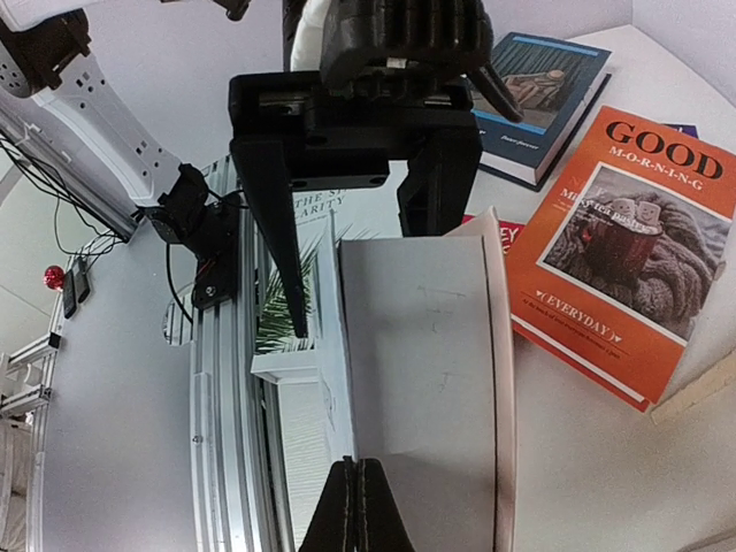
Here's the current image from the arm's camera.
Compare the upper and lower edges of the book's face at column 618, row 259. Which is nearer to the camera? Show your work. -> Normal (right, down, forward): [-0.41, -0.48, -0.77]
Result: lower
